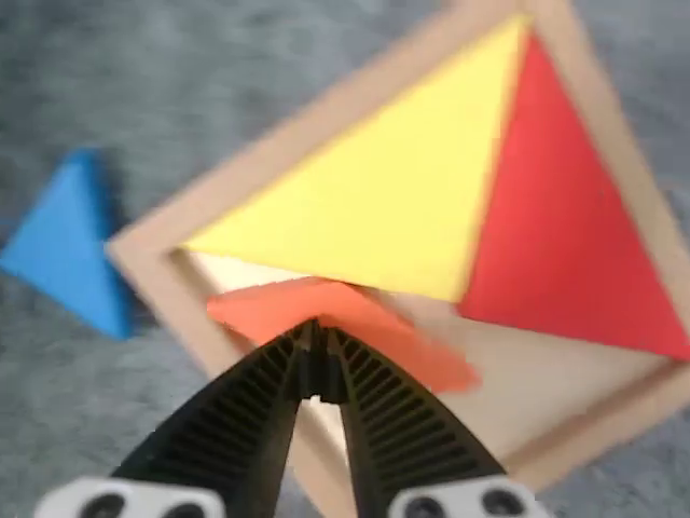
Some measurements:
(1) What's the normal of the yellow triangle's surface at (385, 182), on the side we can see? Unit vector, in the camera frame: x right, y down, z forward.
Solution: x=0.05, y=0.22, z=-0.97
